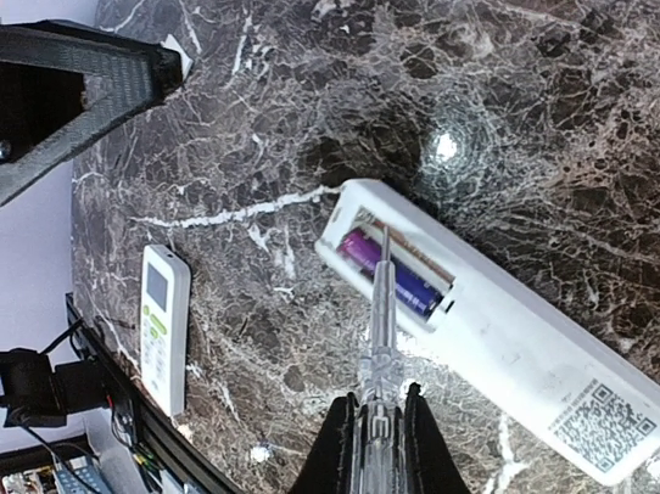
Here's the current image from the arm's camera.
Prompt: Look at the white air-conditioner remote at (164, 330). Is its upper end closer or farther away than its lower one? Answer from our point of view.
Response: closer

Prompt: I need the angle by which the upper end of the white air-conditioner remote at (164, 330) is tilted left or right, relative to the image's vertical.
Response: 2 degrees right

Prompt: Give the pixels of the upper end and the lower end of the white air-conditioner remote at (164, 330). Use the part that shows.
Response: (169, 246) and (163, 415)

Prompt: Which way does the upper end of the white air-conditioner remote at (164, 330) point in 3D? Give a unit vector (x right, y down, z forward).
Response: [0.20, -0.94, -0.27]

